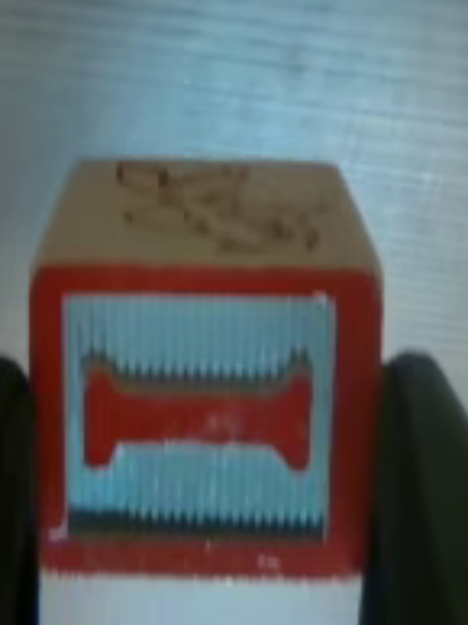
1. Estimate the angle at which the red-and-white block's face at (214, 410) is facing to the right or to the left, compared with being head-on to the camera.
1 degree to the right
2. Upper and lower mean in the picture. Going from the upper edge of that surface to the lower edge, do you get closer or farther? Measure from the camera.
farther
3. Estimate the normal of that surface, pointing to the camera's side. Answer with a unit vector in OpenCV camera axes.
x=0.03, y=0.34, z=-0.94
